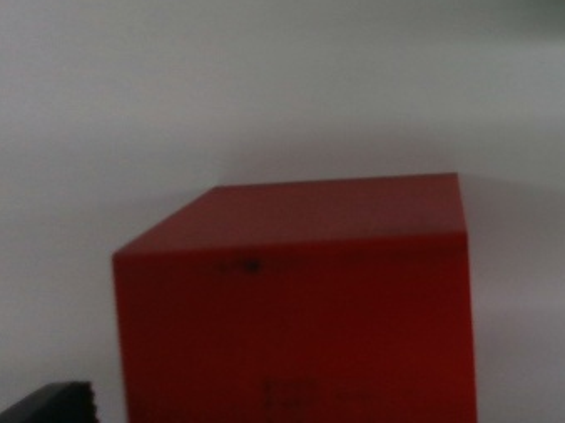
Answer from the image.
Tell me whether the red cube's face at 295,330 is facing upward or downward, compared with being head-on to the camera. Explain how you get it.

Normal (right, down, forward): (-0.25, 0.24, -0.94)
Result: Downward.

